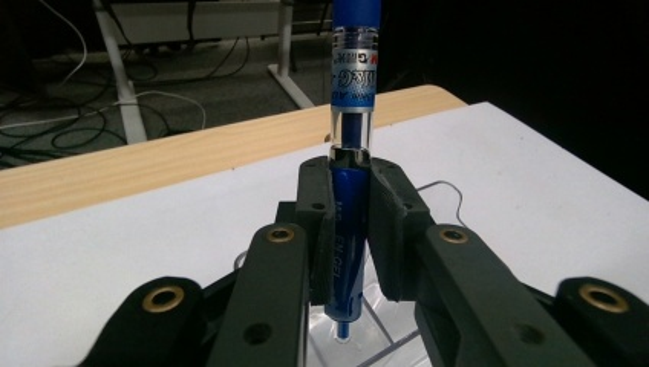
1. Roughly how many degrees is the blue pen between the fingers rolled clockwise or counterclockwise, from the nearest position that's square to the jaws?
1° clockwise
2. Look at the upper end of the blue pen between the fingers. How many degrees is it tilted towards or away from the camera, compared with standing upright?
34° away
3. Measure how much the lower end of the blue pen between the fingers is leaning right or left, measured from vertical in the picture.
1° left
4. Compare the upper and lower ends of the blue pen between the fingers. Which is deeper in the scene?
lower
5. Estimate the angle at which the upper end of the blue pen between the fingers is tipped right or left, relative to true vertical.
16° left
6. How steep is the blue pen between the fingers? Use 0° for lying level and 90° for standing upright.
53°
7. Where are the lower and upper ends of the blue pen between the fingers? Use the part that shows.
<347, 342> and <355, 0>
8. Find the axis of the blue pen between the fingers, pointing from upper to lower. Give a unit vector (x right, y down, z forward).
(-0.01, 0.99, 0.15)
